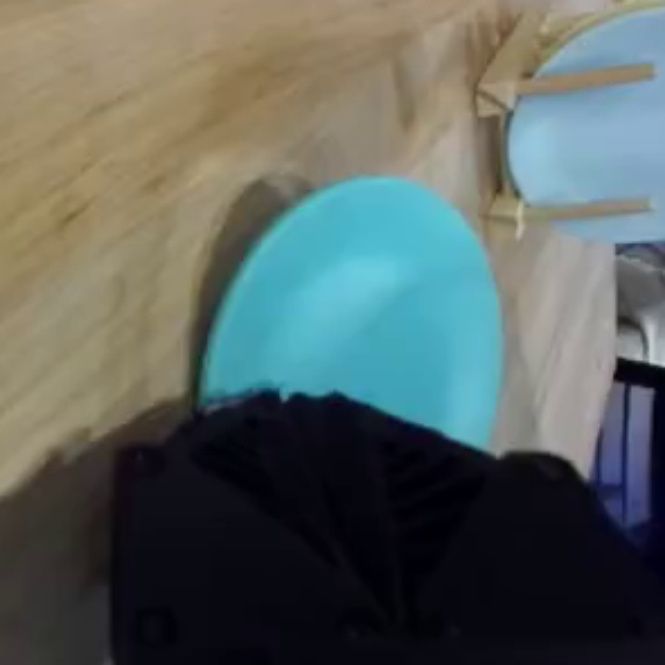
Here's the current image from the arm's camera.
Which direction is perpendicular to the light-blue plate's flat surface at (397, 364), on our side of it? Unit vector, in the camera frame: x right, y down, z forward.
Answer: [0.65, 0.15, -0.74]
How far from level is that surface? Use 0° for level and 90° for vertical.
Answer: 28 deg.
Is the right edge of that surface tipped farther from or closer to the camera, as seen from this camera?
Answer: Farther.
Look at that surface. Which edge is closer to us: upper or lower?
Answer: Upper.
